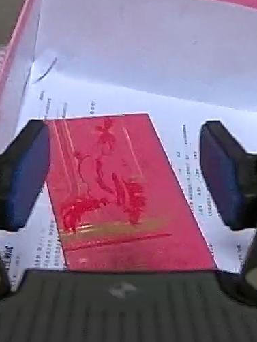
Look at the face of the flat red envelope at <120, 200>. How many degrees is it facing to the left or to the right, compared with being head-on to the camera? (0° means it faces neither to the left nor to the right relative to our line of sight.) Right by 14 degrees.
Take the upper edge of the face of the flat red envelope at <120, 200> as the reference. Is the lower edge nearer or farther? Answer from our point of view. Nearer.
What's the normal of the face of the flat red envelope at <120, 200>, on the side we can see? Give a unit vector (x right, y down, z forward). [0.21, -0.63, -0.75]
